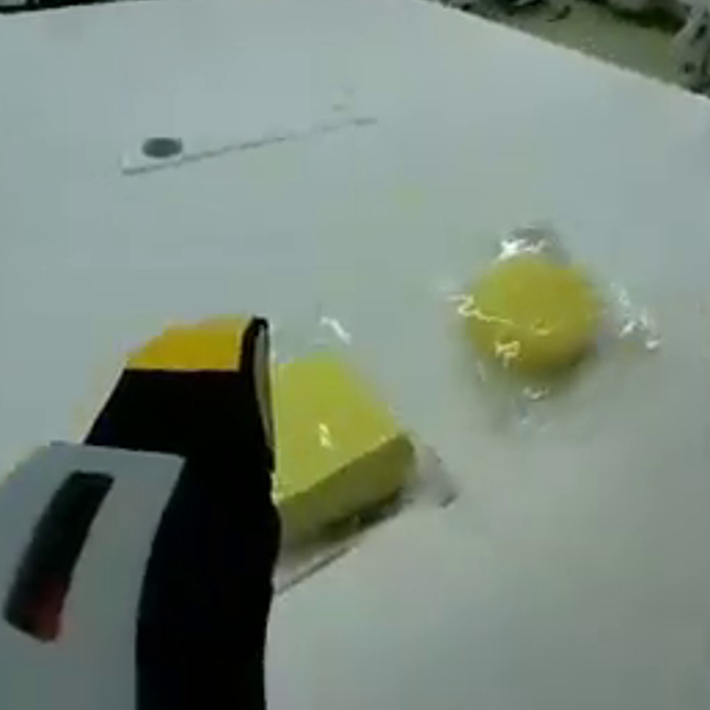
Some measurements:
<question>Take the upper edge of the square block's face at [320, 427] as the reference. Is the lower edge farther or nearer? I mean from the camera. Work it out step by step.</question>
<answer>Normal (right, down, forward): [0.01, -0.68, -0.74]
Result: nearer</answer>
